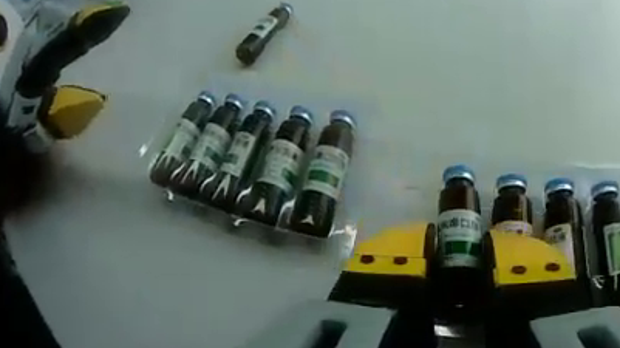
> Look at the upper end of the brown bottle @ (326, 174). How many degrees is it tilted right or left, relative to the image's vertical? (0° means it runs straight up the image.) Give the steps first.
Ends: upper (347, 112); lower (309, 236)
Result: 17 degrees right
